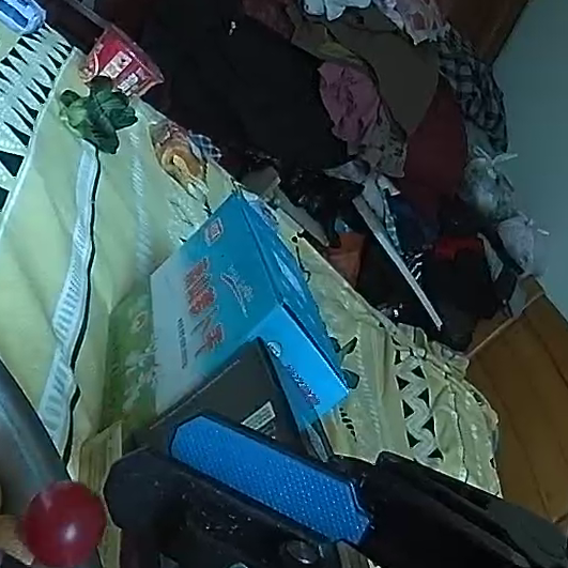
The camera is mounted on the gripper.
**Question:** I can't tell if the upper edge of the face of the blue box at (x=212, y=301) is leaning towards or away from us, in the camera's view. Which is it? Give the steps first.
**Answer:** Normal (right, down, forward): [-0.62, -0.62, -0.48]
Result: away from us

